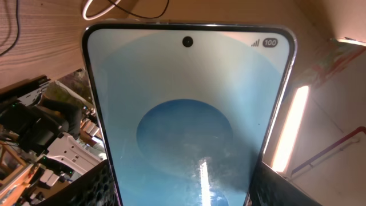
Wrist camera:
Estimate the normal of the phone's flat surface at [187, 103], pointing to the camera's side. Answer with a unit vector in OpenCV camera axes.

x=-0.02, y=0.44, z=-0.90

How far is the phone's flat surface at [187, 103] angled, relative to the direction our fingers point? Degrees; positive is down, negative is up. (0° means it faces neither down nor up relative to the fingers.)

0

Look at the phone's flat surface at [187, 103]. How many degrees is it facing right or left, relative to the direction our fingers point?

1° left

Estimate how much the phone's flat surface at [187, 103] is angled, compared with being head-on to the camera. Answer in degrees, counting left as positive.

0

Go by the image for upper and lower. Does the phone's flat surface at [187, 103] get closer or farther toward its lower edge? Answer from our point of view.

farther

